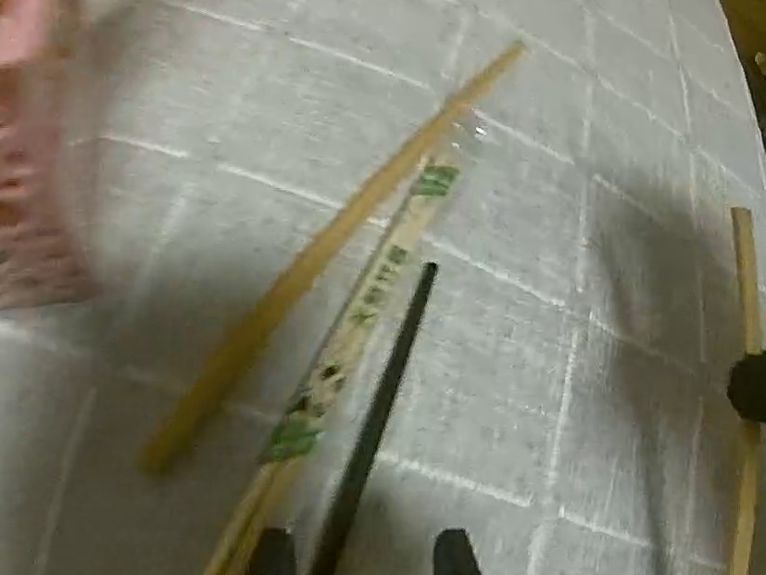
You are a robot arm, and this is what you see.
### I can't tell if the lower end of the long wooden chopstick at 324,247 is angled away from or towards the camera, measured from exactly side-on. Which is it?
Towards.

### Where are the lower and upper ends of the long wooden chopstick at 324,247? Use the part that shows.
143,469 and 521,43

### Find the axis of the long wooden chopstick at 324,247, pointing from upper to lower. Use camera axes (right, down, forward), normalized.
(-0.53, 0.68, -0.50)

